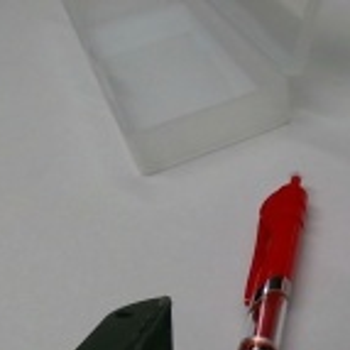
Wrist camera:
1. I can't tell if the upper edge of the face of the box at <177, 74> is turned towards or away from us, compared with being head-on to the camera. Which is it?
Away.
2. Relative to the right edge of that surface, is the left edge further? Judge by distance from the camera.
Yes.
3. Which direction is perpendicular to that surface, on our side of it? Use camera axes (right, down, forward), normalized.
x=-0.27, y=-0.78, z=-0.57
